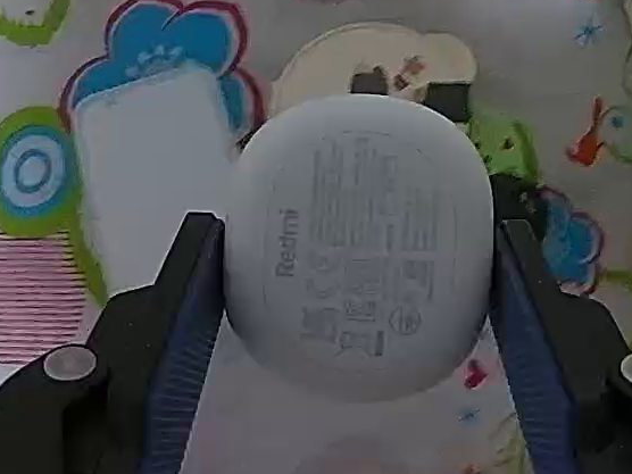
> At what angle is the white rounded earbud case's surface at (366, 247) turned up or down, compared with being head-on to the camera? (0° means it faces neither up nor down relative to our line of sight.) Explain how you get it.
Normal (right, down, forward): (-0.05, -0.01, -1.00)
Result: 0°
